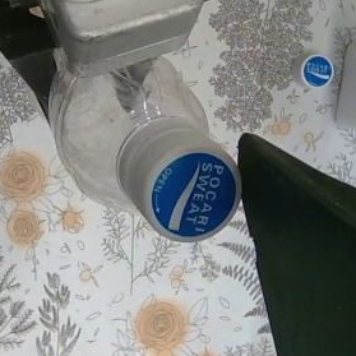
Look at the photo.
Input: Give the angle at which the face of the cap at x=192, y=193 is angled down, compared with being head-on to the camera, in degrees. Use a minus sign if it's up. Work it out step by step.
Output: Normal (right, down, forward): x=0.31, y=0.36, z=-0.88
Result: 24
